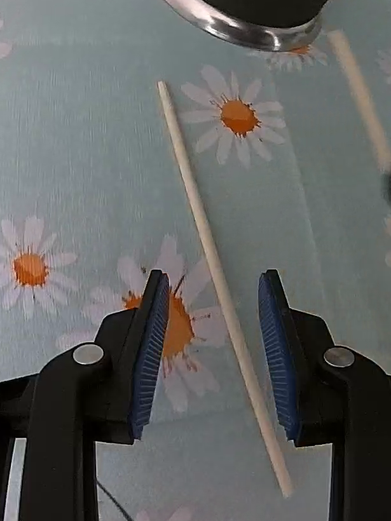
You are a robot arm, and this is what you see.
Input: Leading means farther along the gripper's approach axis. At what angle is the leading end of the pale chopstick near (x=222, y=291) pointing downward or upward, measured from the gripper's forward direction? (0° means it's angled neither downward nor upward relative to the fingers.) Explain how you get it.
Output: Ends: upper (x=160, y=80); lower (x=289, y=496)
Axis, lower to upper (right, down, forward): (-0.28, -0.95, 0.11)
Fingers: (0.04, -0.44, 0.90)
Result: 58 deg up
